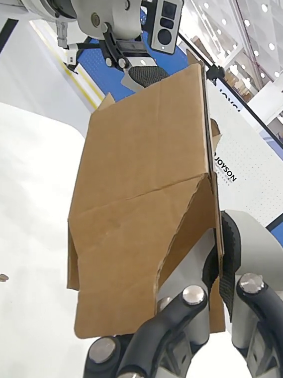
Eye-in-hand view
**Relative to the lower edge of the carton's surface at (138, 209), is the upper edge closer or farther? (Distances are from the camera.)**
farther

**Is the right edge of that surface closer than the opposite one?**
yes

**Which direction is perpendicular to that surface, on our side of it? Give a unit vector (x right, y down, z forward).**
[-0.54, -0.47, -0.70]

